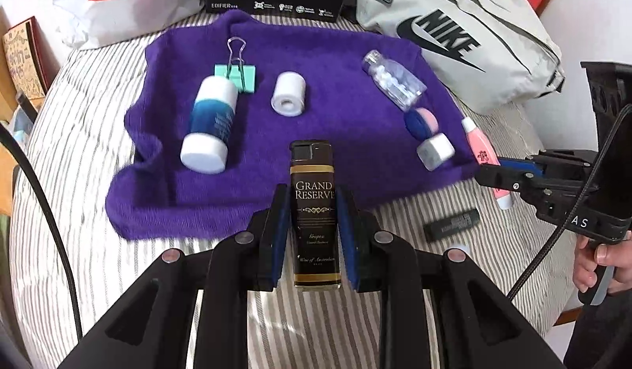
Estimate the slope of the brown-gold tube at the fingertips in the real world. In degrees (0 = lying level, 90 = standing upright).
10°.
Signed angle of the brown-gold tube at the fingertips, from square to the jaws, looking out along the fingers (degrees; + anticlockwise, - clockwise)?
2
